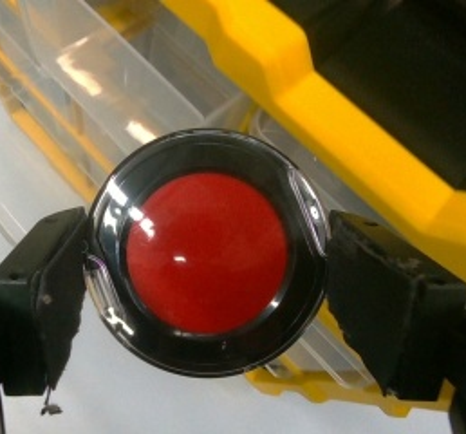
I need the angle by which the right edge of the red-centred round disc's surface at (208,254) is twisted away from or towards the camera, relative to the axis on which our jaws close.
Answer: towards by 2 degrees
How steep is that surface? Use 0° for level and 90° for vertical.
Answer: 22 degrees
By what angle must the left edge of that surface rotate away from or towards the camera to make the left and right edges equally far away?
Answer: turn it away from the camera by 4 degrees
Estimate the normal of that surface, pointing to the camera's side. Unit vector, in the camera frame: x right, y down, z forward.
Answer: x=0.13, y=-0.01, z=-0.99
